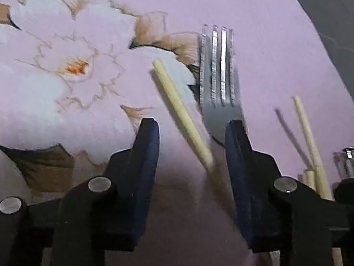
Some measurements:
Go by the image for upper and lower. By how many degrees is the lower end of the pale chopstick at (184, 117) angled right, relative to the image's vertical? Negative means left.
27
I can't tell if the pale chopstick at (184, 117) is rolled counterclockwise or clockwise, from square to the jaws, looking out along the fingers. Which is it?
counterclockwise
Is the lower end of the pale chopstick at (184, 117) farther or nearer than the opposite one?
nearer
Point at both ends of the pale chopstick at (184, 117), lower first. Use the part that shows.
(214, 174) and (155, 60)
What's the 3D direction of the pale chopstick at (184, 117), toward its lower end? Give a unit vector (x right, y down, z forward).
x=0.44, y=0.89, z=-0.13
